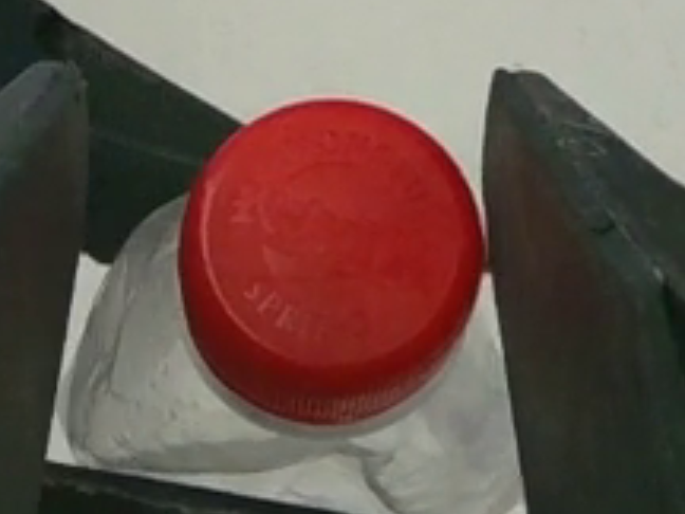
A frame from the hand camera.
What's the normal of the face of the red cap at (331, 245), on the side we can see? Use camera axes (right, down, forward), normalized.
x=-0.03, y=-0.27, z=-0.96
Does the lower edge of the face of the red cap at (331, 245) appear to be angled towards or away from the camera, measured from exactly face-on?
Towards
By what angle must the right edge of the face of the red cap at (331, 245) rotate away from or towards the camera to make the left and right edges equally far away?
Turn it away from the camera by 2 degrees
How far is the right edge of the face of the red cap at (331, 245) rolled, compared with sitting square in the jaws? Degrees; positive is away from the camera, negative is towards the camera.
-3
